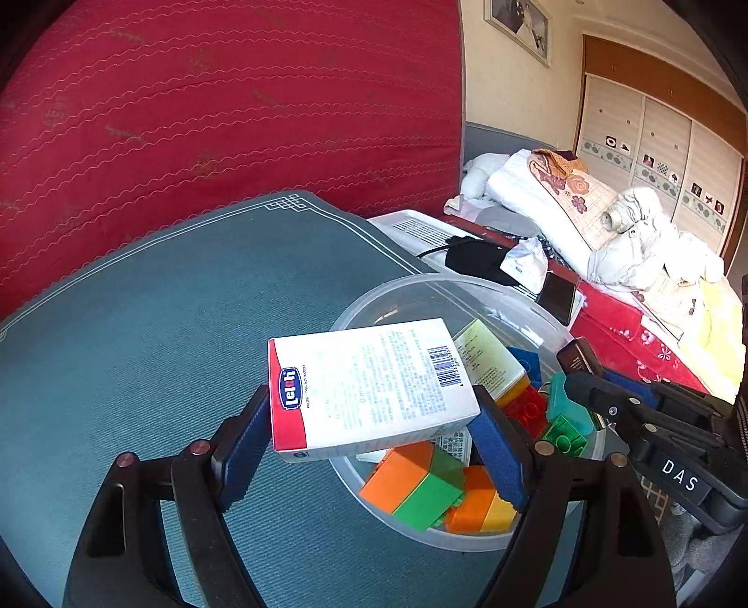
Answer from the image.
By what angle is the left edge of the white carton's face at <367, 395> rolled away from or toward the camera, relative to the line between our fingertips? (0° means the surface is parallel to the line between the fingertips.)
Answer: toward by 3°
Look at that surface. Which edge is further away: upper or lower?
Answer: upper
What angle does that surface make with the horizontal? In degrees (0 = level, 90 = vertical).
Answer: 10°
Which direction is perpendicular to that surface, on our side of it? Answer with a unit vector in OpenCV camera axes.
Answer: (0.08, -0.63, -0.77)
